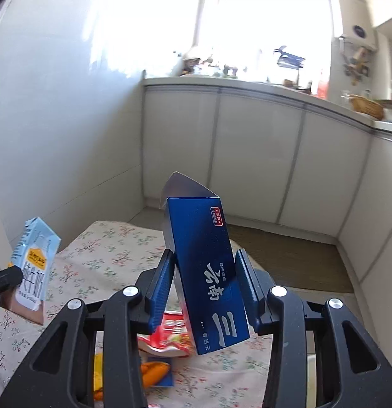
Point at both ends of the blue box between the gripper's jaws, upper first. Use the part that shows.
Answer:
184,170 and 222,350
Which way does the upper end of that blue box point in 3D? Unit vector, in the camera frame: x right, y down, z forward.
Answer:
x=-0.19, y=-0.94, z=0.27
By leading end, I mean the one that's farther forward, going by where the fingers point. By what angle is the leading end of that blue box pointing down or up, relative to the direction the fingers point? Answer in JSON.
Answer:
{"direction": "up", "degrees": 60}
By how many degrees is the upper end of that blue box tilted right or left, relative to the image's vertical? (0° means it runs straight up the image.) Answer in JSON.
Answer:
{"direction": "left", "degrees": 12}
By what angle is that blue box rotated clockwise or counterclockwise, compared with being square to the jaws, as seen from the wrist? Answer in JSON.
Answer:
{"direction": "counterclockwise", "degrees": 14}
